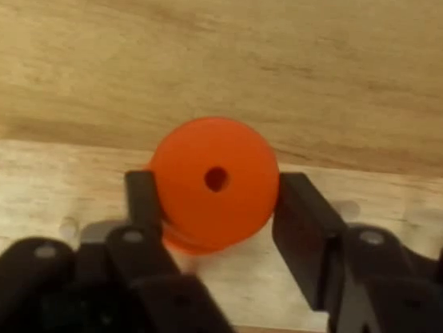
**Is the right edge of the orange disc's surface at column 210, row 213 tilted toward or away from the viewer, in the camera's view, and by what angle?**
6° away from the viewer

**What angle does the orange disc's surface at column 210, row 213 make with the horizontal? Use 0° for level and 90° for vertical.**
7°

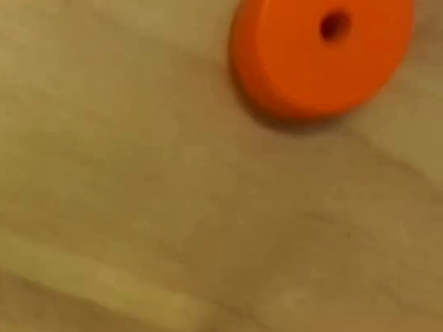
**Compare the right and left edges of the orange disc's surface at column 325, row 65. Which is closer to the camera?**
the left edge

